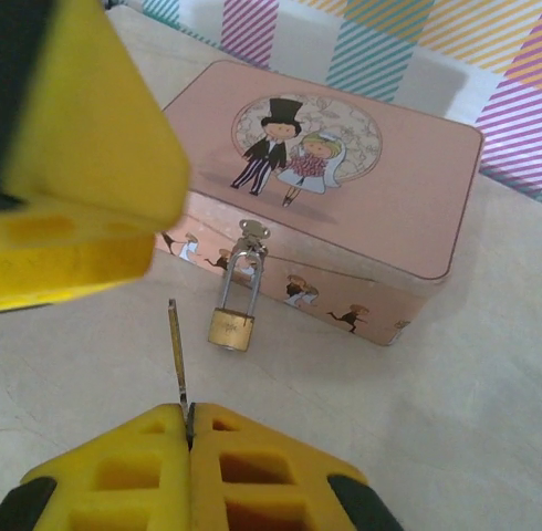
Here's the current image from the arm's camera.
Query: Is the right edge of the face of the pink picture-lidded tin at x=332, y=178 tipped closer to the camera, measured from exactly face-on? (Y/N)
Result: N
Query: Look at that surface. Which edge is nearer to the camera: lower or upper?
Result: Lower
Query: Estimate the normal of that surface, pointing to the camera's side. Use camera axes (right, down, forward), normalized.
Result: [0.14, -0.60, -0.79]
